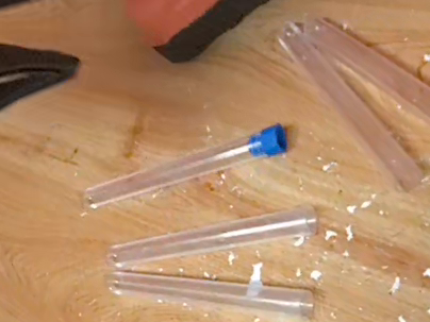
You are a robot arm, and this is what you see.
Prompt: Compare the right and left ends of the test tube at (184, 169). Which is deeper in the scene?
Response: Left.

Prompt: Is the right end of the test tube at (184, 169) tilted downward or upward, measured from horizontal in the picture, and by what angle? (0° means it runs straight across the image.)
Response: 17° up.

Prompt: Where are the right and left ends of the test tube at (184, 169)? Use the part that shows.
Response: (286, 137) and (84, 200)

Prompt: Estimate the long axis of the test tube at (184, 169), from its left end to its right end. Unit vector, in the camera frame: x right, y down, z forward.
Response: (0.84, -0.23, -0.50)

